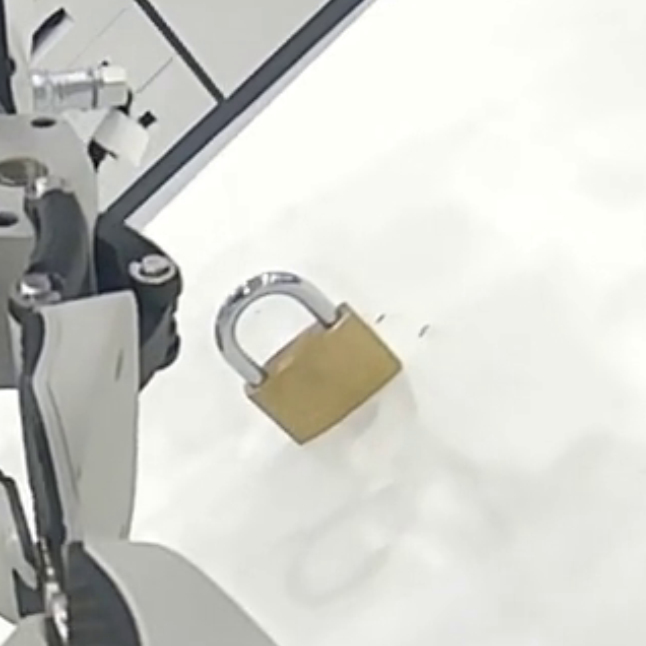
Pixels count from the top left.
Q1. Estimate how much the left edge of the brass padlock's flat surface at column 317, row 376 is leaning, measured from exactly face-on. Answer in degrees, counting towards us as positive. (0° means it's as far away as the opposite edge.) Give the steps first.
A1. Normal (right, down, forward): (0.25, 0.36, -0.90)
Result: 16

